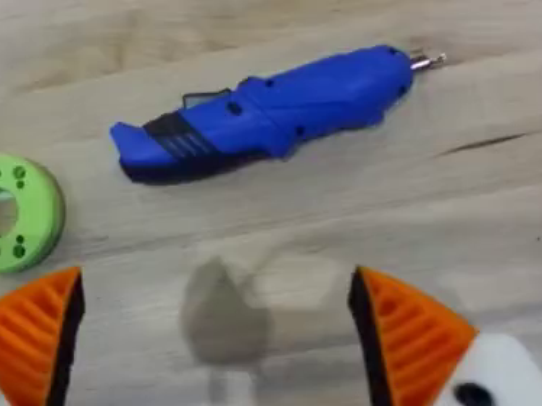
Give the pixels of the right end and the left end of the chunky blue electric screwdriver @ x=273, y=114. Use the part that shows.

x=444, y=55 and x=122, y=168

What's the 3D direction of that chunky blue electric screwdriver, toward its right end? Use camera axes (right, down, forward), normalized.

x=0.95, y=-0.31, z=0.03

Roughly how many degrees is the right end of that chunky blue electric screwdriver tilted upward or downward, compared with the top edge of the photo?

up by 19 degrees

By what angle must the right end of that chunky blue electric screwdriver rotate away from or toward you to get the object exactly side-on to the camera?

turn it toward me by 5 degrees

